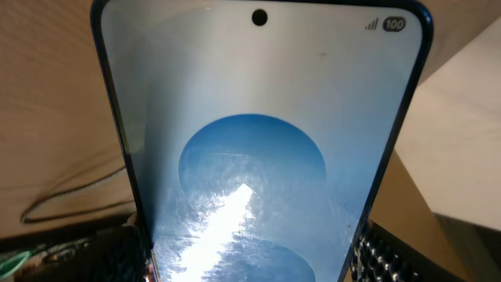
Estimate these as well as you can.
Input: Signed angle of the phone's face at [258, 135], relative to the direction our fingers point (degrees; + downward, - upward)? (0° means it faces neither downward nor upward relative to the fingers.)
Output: 1
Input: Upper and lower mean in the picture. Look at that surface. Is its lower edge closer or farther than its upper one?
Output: farther
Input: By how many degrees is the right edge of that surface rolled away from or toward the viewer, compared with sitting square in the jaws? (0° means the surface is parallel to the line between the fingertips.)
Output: 3° toward the viewer
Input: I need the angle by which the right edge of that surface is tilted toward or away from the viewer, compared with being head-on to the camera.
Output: 2° toward the viewer
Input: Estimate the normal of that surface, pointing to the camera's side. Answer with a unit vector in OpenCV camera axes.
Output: x=-0.06, y=0.45, z=-0.89
